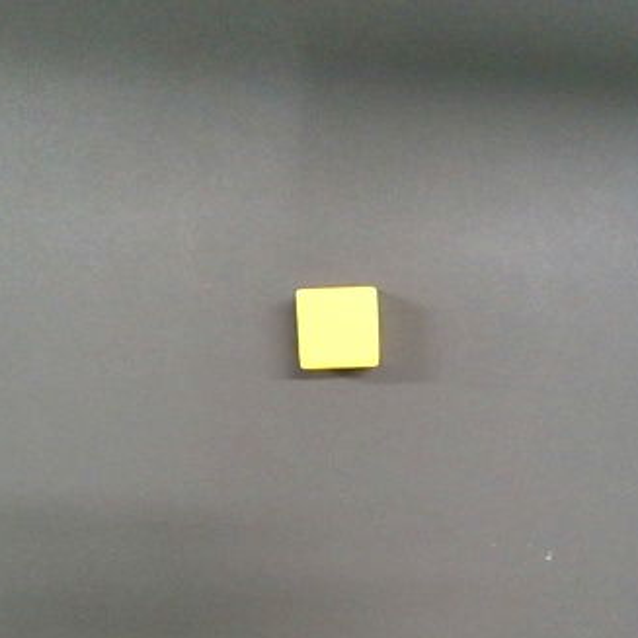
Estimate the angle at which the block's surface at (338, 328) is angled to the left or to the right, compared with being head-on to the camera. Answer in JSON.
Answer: {"direction": "none", "degrees": 0}
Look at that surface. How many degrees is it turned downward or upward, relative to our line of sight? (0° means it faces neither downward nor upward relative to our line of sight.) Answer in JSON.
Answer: {"direction": "up", "degrees": 1}
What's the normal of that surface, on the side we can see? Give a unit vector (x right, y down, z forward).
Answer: (-0.03, -0.04, -1.00)
